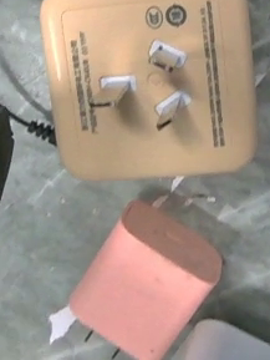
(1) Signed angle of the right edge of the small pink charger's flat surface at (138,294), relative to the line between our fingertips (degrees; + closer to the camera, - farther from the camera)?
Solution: 10
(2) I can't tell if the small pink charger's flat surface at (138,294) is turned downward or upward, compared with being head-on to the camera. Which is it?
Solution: down
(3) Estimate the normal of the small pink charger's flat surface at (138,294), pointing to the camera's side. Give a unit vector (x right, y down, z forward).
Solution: x=-0.25, y=0.36, z=-0.90
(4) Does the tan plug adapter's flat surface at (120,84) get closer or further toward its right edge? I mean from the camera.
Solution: closer
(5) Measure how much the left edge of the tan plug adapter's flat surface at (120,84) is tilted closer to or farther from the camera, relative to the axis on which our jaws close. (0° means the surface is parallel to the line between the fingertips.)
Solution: 4° farther
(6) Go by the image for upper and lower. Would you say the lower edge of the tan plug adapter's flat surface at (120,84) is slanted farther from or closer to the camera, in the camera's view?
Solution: farther
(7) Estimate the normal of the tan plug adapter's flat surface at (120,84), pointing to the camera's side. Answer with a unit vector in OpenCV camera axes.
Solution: x=-0.15, y=0.36, z=-0.92
